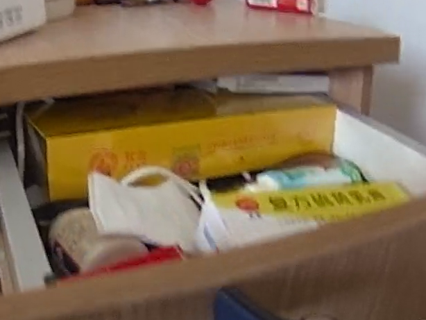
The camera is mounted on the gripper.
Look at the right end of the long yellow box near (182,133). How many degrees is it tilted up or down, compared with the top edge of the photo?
2° up
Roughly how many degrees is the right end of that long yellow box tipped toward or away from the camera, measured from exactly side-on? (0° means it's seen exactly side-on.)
29° away
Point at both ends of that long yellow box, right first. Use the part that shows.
(337,128) and (26,140)
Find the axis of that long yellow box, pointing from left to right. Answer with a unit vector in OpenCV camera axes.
x=0.87, y=-0.05, z=0.49
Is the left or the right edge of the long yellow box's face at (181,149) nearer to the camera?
left
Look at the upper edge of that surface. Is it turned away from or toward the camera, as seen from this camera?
toward
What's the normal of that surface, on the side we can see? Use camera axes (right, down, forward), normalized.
x=0.54, y=0.27, z=-0.80
